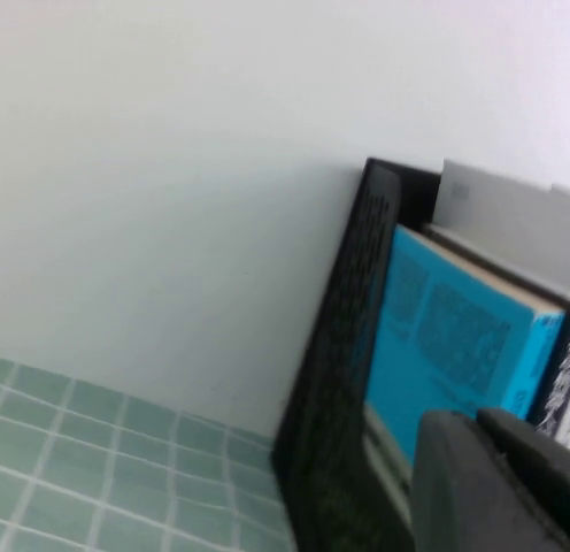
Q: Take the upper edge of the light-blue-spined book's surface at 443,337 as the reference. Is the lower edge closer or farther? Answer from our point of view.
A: closer
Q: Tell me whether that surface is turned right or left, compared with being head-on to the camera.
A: left
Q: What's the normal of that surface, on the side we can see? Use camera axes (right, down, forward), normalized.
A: (-0.95, -0.16, -0.26)
